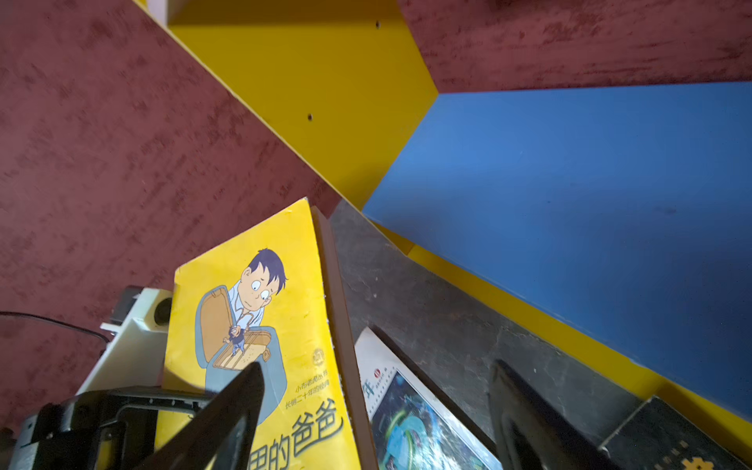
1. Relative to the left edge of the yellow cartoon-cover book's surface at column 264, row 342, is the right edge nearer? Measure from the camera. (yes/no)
Yes
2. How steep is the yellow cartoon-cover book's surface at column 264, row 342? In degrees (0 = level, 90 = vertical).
17°
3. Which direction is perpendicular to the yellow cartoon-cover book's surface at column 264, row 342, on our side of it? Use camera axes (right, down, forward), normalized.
(-0.35, -0.35, -0.87)
